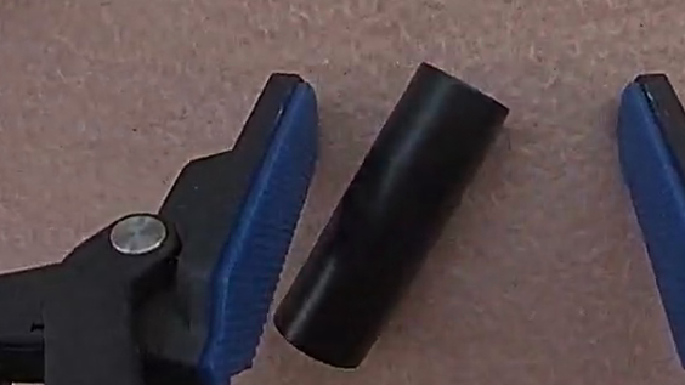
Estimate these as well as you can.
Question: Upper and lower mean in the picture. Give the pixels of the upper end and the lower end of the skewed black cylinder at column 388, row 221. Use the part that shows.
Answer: column 466, row 83 and column 307, row 356

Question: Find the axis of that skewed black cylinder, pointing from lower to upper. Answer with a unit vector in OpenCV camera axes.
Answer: (0.49, -0.86, -0.18)

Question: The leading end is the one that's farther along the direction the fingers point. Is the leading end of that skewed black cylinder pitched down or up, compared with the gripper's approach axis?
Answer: up

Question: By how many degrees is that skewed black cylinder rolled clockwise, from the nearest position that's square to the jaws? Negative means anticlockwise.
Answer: 33

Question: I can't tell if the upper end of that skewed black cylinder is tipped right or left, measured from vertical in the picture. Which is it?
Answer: right

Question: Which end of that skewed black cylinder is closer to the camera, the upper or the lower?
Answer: upper

